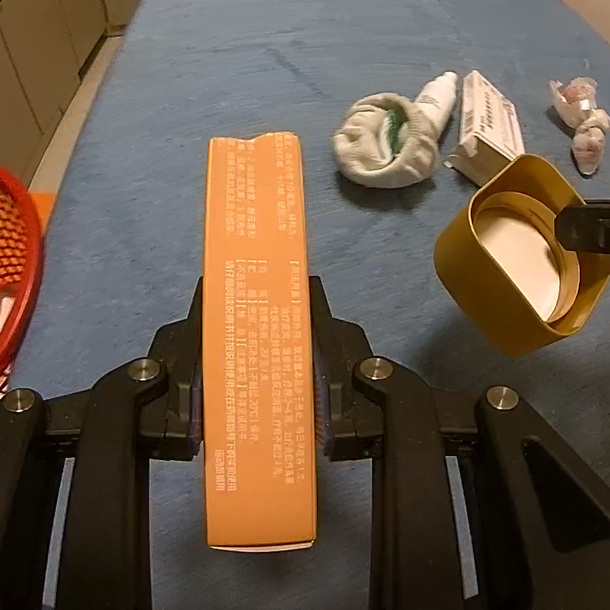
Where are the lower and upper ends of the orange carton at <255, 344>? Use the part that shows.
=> <259, 551> and <251, 132>
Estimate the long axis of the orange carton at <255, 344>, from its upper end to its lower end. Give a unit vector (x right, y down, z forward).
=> x=0.05, y=0.99, z=-0.16
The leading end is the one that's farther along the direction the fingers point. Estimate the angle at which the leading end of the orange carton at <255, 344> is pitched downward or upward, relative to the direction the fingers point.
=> upward by 48°
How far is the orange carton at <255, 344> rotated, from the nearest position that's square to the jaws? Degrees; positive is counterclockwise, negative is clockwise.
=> 2
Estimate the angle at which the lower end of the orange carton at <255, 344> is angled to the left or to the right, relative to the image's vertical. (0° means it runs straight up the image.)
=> to the right by 1°
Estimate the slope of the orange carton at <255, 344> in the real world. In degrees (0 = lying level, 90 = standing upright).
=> 14°
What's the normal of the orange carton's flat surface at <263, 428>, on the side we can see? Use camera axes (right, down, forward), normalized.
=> x=0.17, y=-0.20, z=-0.97
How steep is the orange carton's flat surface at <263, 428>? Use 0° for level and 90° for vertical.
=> 13°
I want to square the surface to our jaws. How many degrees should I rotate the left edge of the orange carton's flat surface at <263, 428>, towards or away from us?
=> turn it away from us by 3°
